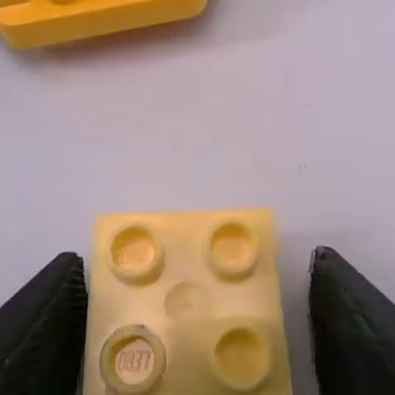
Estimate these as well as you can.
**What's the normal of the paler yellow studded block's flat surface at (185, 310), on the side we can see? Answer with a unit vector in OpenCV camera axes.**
[-0.02, -0.32, -0.95]

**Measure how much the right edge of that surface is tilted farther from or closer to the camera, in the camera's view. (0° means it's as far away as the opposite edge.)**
Closer by 2°.

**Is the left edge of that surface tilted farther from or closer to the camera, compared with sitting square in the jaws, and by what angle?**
Farther by 1°.

